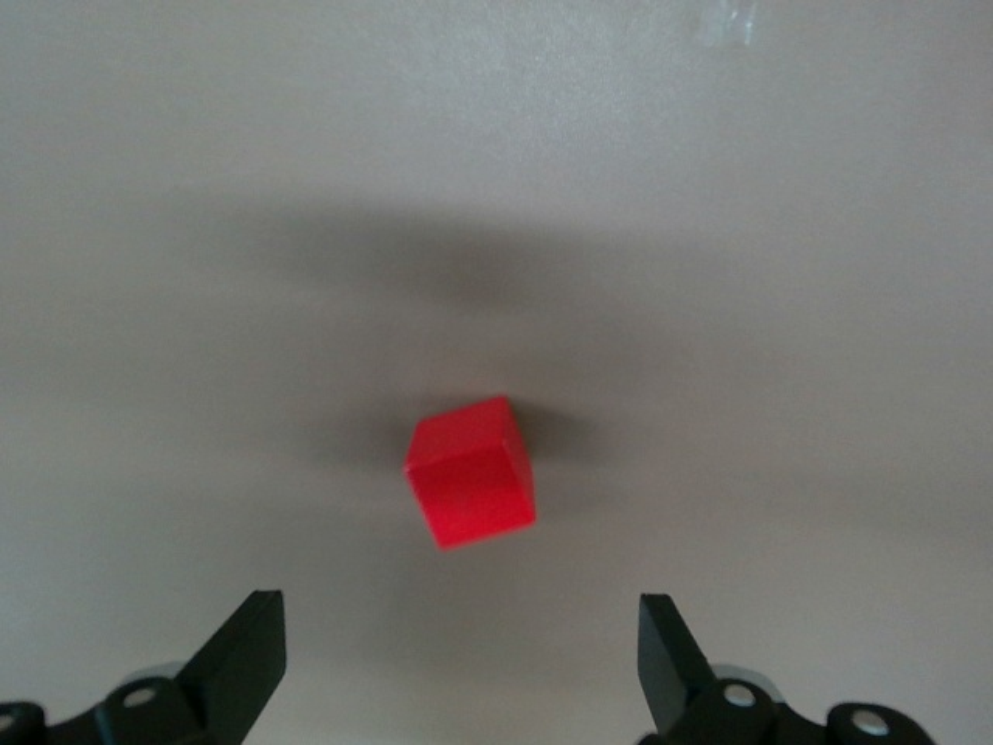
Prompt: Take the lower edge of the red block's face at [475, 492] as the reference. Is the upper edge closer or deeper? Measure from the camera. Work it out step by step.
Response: Normal (right, down, forward): [-0.01, 0.40, -0.92]
Result: closer

